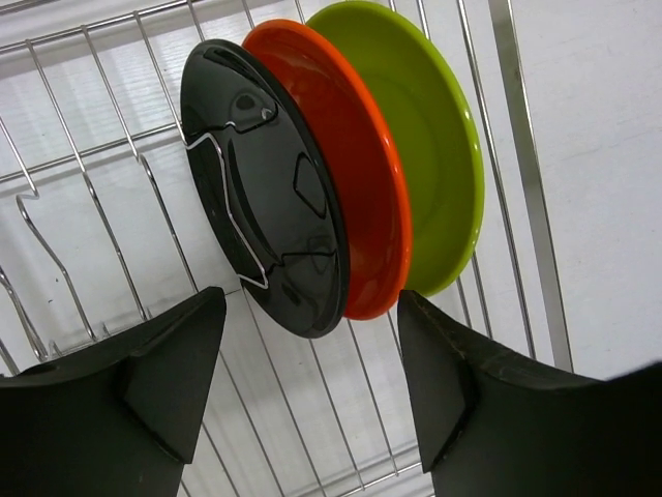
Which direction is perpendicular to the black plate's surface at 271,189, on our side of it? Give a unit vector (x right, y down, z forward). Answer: x=-0.75, y=0.38, z=-0.54
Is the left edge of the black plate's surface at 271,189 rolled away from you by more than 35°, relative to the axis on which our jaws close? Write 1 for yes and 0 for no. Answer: 1
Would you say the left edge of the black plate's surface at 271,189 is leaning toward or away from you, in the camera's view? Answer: Away.
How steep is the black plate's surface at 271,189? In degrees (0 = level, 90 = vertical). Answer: 65°.
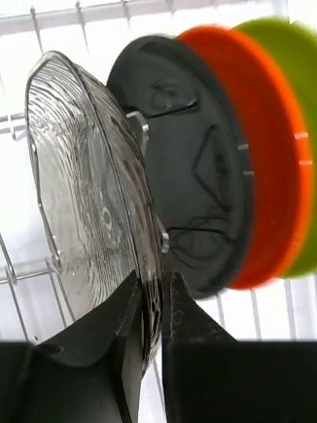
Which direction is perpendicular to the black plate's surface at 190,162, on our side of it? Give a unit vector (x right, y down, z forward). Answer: x=-0.82, y=0.24, z=-0.52
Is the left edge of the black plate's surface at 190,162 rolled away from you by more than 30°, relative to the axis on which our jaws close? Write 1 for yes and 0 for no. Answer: 1
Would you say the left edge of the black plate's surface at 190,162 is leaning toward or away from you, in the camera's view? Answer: Away.
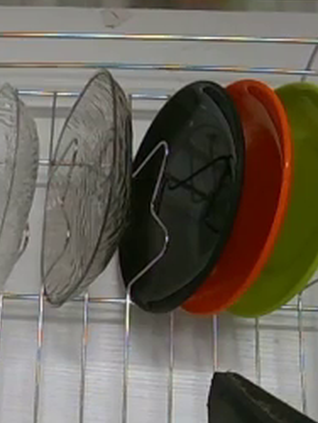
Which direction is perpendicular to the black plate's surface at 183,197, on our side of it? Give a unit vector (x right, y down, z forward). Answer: x=-0.86, y=-0.23, z=-0.46
